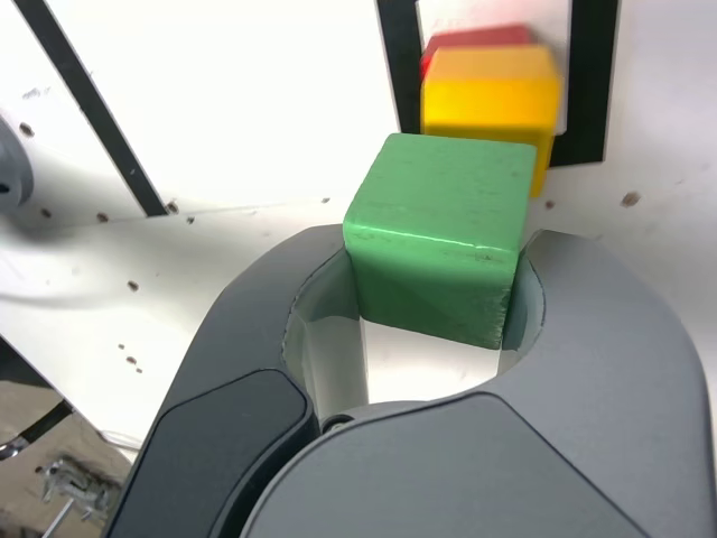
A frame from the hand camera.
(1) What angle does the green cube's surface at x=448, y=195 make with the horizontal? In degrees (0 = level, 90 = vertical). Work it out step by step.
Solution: Normal (right, down, forward): x=-0.13, y=-0.63, z=-0.76
Up: x=-0.22, y=0.62, z=-0.75
Result: 78 degrees
